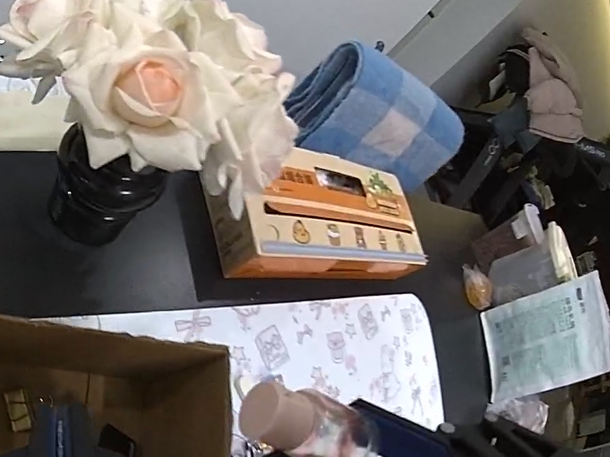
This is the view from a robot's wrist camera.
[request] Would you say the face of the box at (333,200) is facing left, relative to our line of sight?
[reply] No
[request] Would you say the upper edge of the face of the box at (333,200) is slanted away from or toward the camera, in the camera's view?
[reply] Away from the camera
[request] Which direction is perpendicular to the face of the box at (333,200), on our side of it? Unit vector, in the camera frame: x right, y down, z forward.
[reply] (0.67, -0.39, -0.63)
